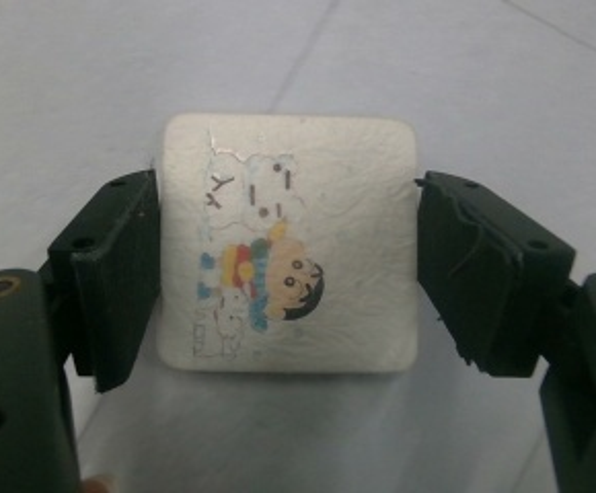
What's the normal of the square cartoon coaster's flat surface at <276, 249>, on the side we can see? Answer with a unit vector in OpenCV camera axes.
[0.11, 0.02, -0.99]
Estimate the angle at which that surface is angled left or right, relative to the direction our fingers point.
right by 1 deg
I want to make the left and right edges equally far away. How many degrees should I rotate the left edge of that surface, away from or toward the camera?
turn it away from the camera by 3 deg
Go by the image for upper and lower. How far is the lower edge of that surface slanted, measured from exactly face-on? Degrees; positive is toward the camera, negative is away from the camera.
-2
